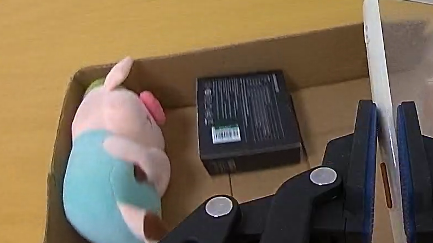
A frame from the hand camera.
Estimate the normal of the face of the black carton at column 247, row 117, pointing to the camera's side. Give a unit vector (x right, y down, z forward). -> x=-0.17, y=-0.53, z=-0.83
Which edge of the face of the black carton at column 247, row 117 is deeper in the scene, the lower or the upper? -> the upper edge
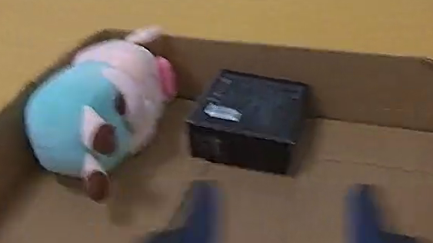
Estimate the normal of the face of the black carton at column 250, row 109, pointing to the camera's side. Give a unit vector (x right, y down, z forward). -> x=-0.02, y=-0.79, z=-0.61
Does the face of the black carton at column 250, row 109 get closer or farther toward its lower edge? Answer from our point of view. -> closer
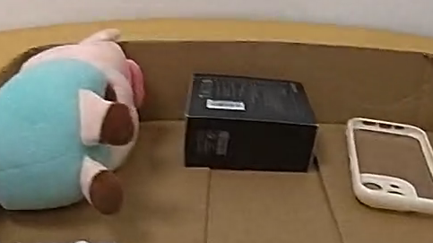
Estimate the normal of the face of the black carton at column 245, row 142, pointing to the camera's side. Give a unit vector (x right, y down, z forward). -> x=0.00, y=0.34, z=-0.94
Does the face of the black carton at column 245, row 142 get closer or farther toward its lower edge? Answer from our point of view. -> farther
